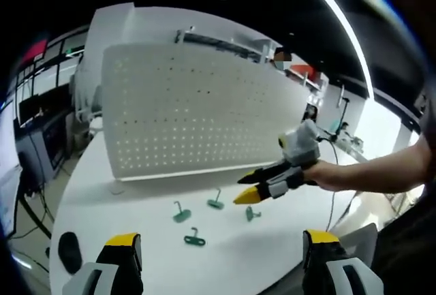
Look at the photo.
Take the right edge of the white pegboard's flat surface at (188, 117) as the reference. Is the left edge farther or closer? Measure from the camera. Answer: closer
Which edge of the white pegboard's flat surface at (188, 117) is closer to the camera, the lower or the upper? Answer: upper
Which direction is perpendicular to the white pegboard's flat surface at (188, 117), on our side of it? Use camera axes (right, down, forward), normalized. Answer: x=0.41, y=0.47, z=-0.79
